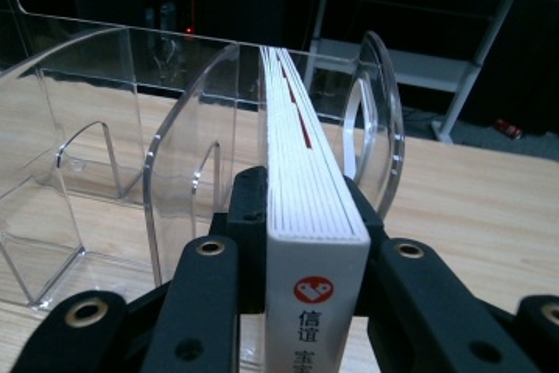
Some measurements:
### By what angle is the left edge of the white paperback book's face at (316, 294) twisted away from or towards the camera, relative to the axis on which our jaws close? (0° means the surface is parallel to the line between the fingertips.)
1 degree towards

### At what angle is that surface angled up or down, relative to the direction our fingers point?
10 degrees down

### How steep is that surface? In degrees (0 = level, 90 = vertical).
79 degrees

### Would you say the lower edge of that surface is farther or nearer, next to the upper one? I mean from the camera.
farther

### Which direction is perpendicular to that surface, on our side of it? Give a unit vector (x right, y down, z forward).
[0.07, 0.47, -0.88]

